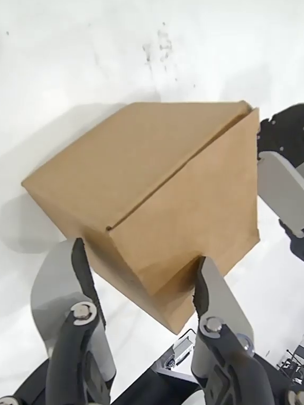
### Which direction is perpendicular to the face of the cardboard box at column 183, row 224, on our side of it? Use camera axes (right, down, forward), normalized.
[0.62, 0.27, -0.74]

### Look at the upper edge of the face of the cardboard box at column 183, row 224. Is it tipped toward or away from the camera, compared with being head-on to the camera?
toward

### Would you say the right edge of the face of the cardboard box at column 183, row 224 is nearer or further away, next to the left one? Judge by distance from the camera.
further away

